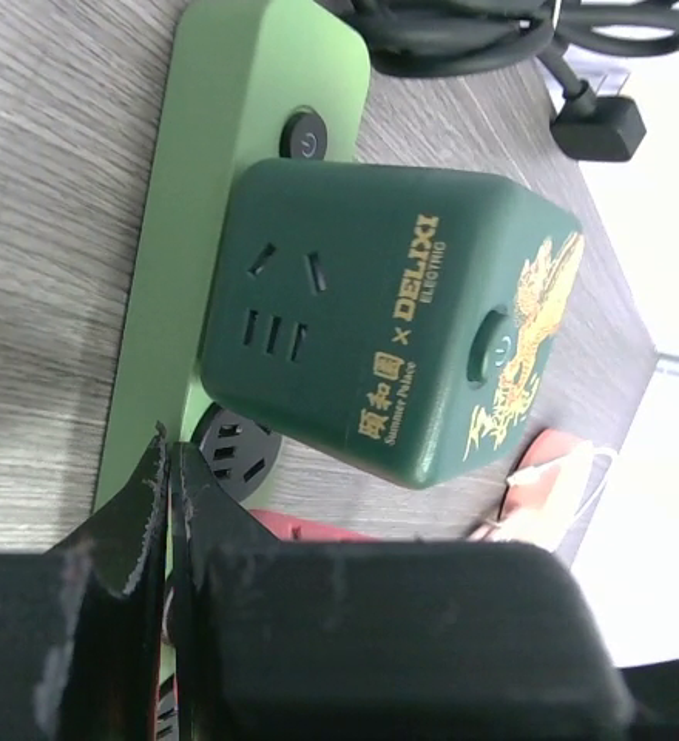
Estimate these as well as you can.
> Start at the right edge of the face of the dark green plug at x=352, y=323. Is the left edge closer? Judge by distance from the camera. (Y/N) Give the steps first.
Normal (right, down, forward): (-0.51, -0.02, -0.86)
Result: N
